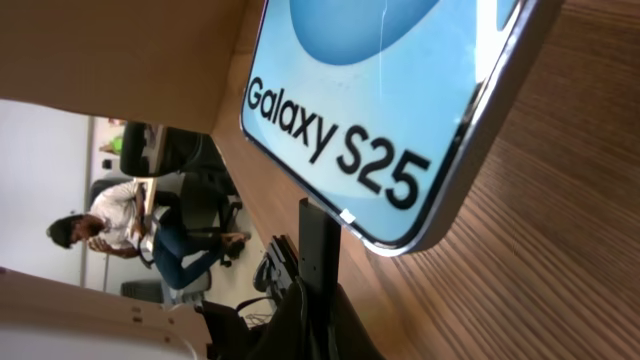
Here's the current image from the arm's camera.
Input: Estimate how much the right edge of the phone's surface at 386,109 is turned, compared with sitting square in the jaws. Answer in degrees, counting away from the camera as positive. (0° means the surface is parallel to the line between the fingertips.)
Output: -48
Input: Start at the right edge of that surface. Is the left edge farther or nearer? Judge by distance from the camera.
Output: Farther
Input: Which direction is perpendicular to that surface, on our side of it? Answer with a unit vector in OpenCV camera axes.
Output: (-0.74, -0.05, -0.67)
